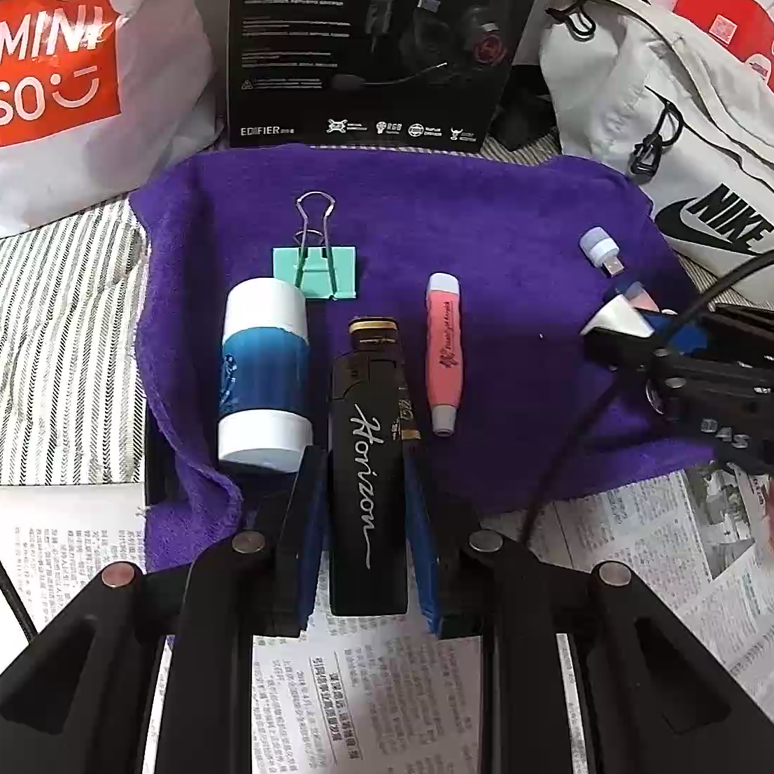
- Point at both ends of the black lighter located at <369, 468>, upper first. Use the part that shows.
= <371, 317> and <367, 617>
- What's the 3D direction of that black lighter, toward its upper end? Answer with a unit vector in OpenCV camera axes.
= x=0.00, y=-0.91, z=0.41
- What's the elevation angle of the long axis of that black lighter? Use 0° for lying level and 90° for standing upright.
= 2°
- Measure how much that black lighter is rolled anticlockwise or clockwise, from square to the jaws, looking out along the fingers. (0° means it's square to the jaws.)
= 2° clockwise
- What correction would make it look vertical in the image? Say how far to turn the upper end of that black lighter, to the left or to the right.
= turn it 1° left
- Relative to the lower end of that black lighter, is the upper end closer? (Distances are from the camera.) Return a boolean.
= false
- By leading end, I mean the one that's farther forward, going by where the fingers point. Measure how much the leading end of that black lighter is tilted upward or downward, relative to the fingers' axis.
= 46° up
